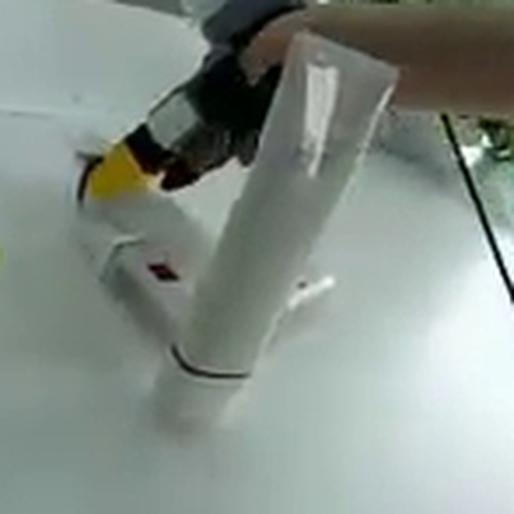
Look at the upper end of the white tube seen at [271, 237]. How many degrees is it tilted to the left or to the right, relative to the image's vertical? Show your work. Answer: Ends: upper [352, 50]; lower [178, 418]
Result: 25° right
